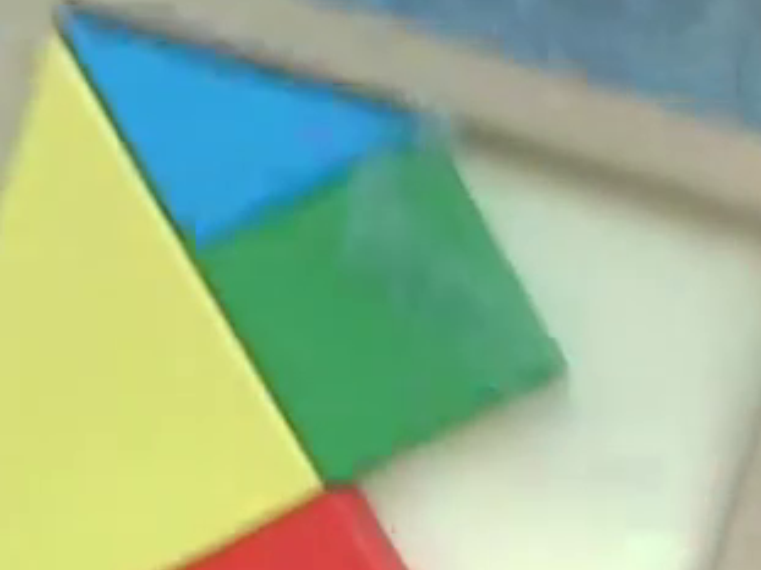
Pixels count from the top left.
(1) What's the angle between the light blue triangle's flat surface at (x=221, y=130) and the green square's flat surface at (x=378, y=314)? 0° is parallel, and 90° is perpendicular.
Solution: 1°
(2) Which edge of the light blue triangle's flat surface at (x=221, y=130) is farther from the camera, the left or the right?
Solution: left
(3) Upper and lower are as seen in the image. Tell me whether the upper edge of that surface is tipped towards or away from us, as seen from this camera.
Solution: away
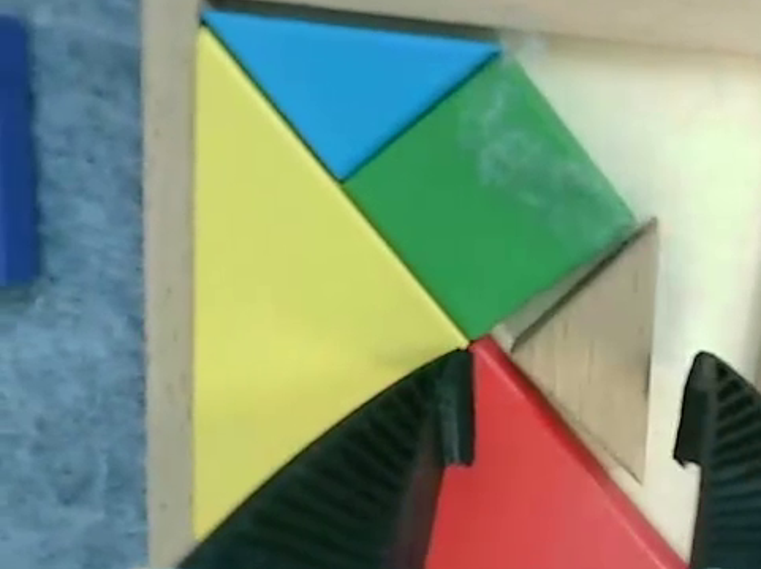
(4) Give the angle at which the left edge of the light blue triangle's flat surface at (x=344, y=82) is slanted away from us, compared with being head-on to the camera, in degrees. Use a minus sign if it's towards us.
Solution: 16
